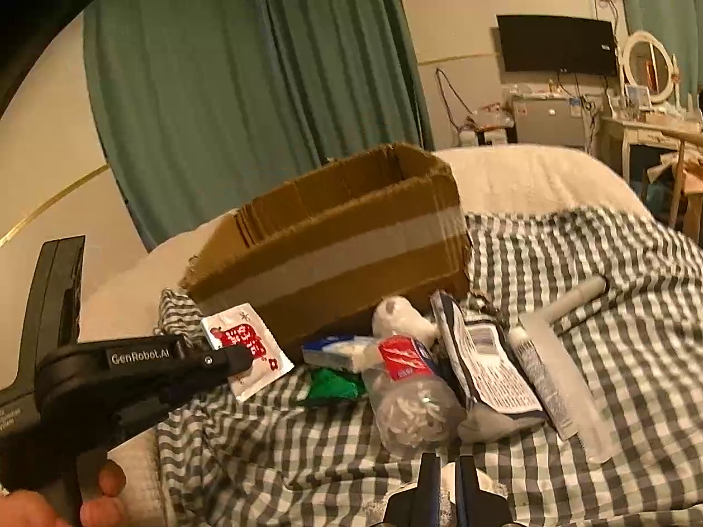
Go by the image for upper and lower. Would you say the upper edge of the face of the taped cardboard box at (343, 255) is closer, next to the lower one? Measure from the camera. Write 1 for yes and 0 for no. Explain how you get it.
Normal (right, down, forward): [0.13, 0.37, -0.92]
Result: 1
